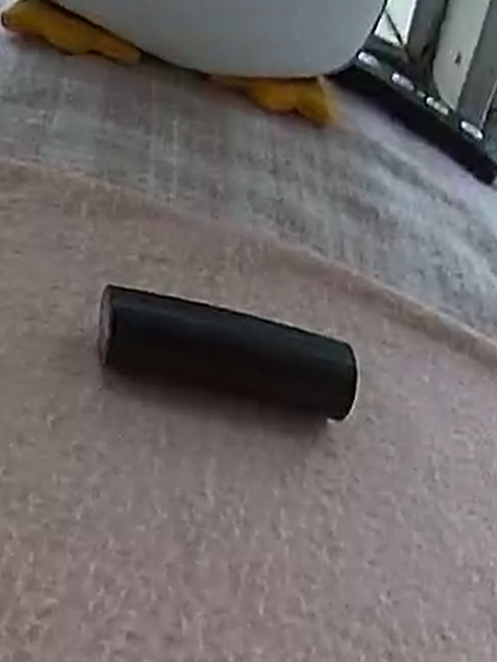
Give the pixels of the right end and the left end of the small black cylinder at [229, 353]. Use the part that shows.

[356, 386] and [100, 328]

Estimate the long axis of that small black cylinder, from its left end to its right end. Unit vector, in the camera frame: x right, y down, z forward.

x=0.94, y=0.15, z=0.29

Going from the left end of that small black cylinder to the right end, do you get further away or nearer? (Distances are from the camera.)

Further away

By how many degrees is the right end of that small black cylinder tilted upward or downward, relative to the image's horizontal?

Downward by 13 degrees

